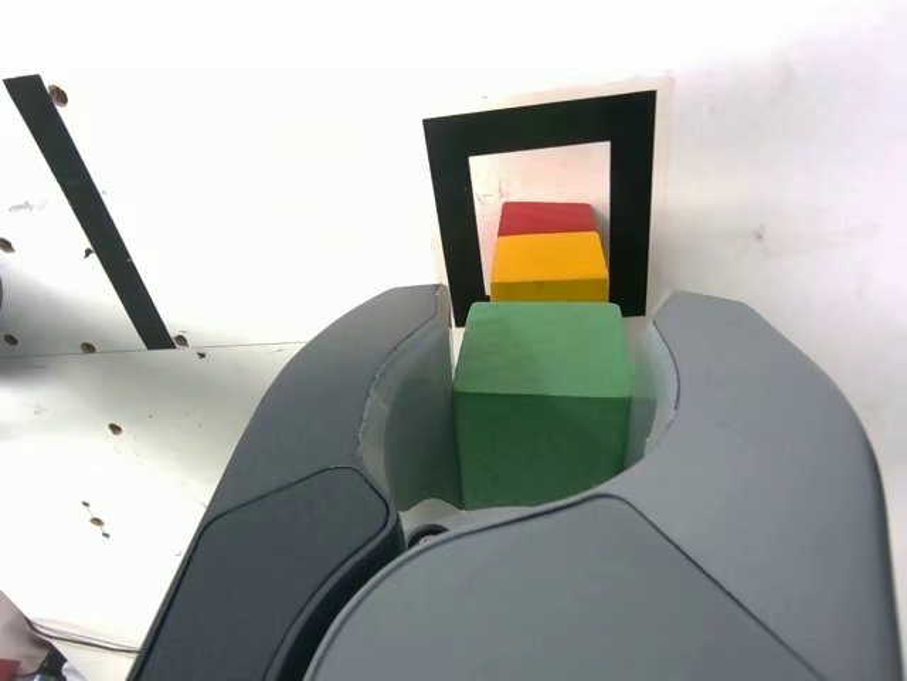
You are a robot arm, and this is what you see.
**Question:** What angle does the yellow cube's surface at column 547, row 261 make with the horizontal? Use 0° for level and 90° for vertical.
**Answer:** 88°.

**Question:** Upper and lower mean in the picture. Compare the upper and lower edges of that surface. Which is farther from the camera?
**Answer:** Upper.

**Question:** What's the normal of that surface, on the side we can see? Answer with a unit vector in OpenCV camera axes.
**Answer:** x=-0.12, y=-0.82, z=-0.56

